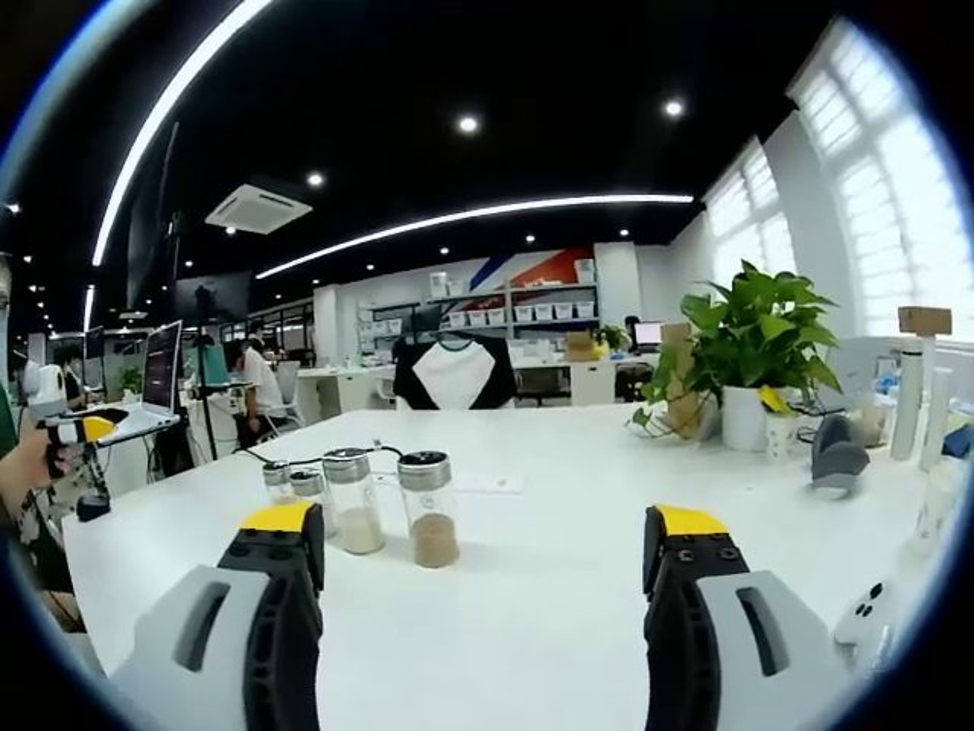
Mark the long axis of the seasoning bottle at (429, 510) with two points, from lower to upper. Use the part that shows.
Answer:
(438, 567) and (422, 452)
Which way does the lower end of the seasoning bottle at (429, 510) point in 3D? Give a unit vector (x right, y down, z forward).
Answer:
x=0.05, y=0.99, z=0.09
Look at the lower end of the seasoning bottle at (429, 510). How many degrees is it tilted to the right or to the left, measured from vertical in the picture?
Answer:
Right by 8°.
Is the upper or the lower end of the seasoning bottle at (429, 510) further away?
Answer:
Lower.
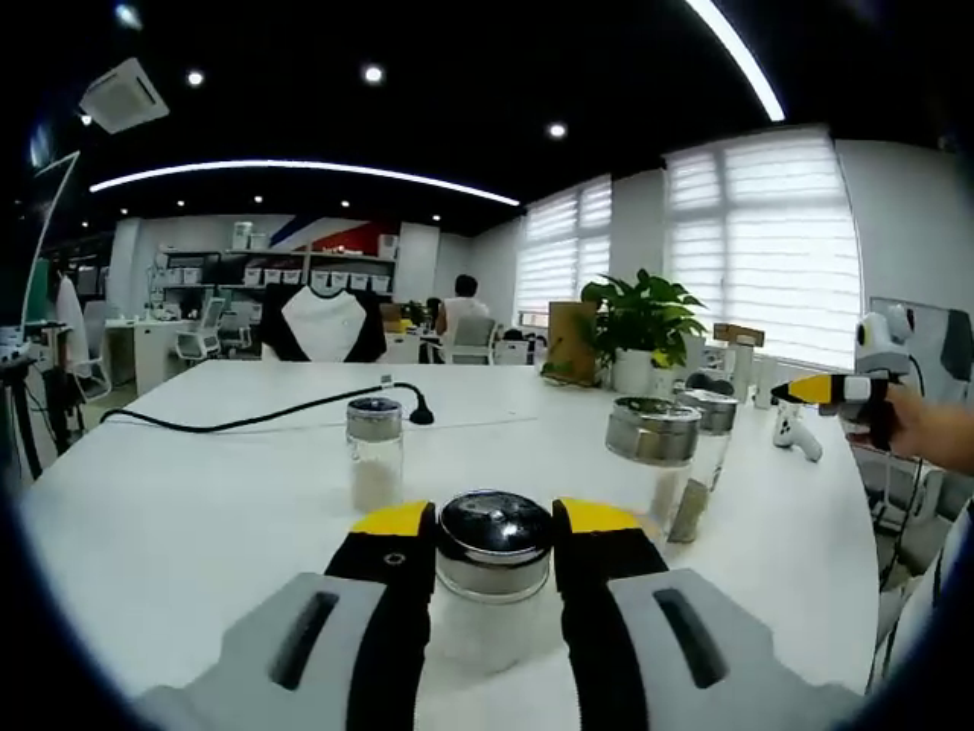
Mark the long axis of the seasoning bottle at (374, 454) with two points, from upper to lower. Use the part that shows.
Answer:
(375, 397) and (377, 511)
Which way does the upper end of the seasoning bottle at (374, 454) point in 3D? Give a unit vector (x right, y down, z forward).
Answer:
x=0.10, y=-0.99, z=-0.11
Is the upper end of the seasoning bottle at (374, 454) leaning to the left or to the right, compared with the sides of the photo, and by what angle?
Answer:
Left by 1°.
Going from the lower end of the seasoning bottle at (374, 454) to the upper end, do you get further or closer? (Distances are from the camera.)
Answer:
Closer.
